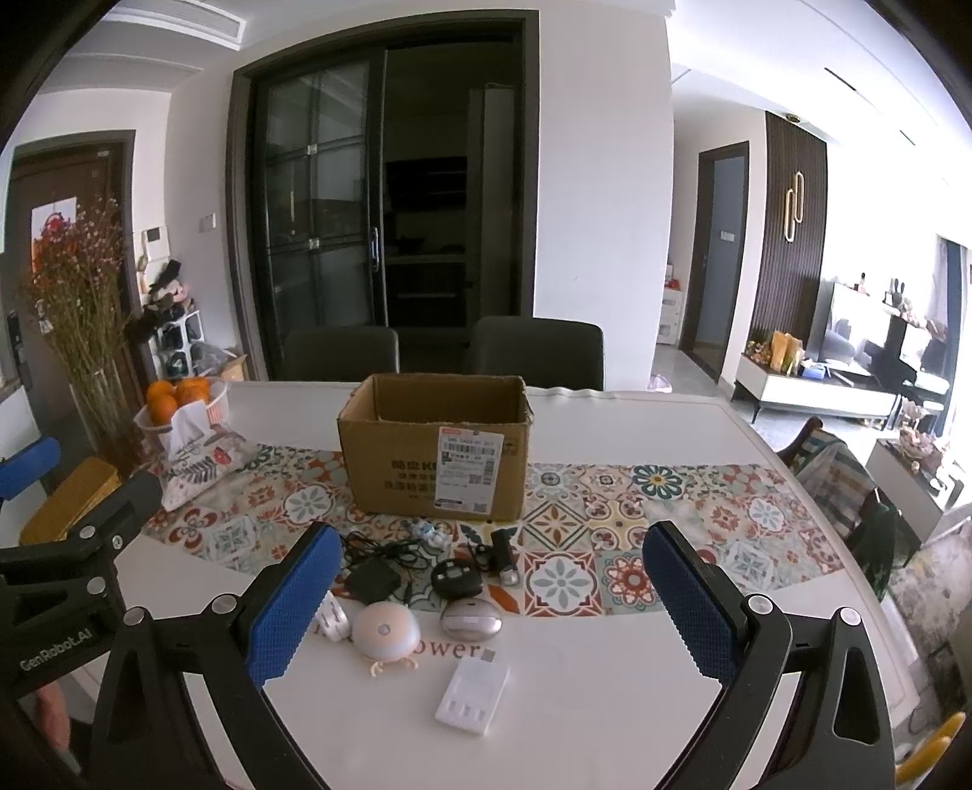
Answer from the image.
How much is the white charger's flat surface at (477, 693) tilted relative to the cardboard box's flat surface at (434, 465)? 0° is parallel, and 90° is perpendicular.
90 deg.
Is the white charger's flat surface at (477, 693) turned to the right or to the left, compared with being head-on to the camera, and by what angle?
To the left by 3 deg.
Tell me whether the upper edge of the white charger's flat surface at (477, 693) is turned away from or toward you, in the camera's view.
Away from me.
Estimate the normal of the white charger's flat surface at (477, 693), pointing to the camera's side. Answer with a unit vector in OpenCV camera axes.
(-0.03, -0.91, -0.41)
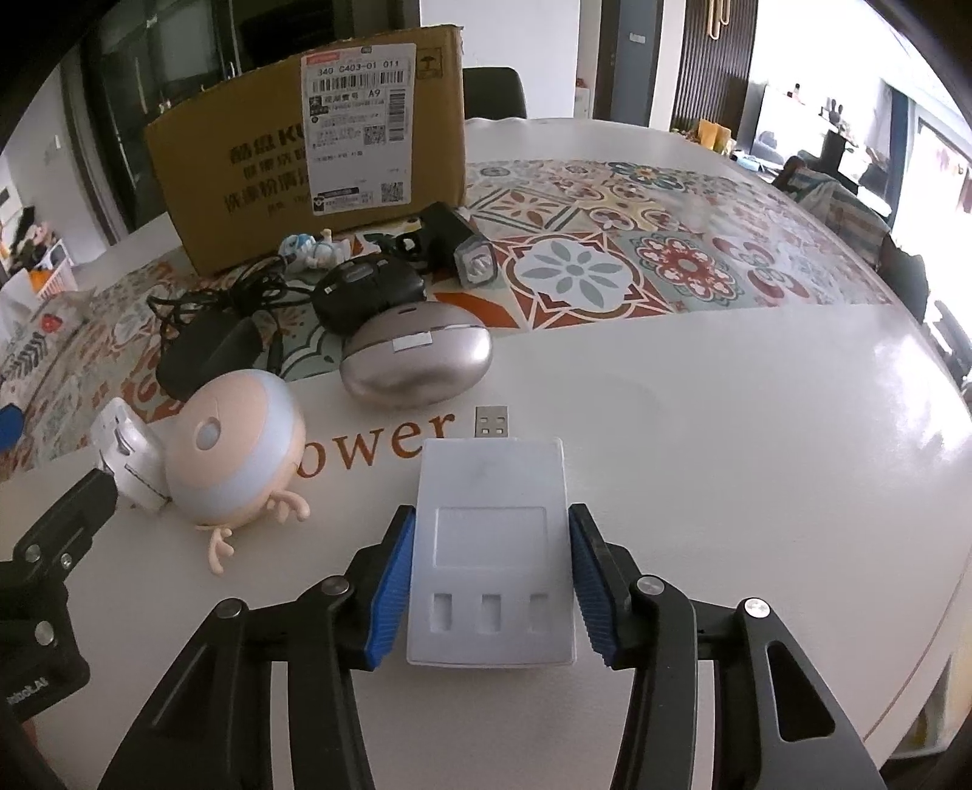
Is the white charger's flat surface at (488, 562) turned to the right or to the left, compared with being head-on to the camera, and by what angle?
To the left by 2 deg.
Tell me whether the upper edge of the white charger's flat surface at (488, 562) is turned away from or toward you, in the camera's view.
Away from me.
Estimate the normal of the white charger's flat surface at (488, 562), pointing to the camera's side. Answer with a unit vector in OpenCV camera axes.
(-0.04, -0.60, -0.80)
